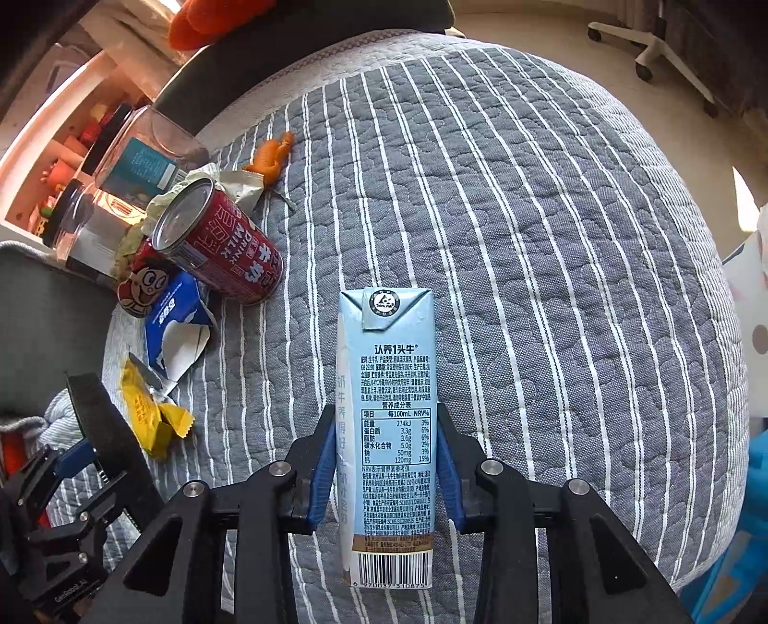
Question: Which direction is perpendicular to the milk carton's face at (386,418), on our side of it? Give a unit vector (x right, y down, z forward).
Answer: (-0.02, -0.28, -0.96)

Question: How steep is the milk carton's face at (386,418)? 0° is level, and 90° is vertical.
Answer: 17 degrees

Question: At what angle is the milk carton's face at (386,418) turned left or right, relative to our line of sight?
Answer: left by 1 degree

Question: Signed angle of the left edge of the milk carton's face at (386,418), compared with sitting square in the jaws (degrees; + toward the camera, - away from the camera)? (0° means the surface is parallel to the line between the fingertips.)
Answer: -1

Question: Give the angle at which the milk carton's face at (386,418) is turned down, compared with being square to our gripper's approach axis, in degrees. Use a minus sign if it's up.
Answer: -26

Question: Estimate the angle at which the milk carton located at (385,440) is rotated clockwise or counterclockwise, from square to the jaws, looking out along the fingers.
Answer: counterclockwise by 1 degree

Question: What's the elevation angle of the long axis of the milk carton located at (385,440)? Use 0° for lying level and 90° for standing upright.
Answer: 0 degrees

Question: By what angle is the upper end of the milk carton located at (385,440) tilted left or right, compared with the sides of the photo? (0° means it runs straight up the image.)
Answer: 0 degrees

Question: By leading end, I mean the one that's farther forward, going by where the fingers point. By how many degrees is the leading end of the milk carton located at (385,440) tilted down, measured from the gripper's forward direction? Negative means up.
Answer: -63

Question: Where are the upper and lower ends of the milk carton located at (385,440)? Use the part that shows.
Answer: (384,287) and (386,590)

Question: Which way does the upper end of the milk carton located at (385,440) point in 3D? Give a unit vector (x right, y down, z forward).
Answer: (0.00, -0.96, 0.29)

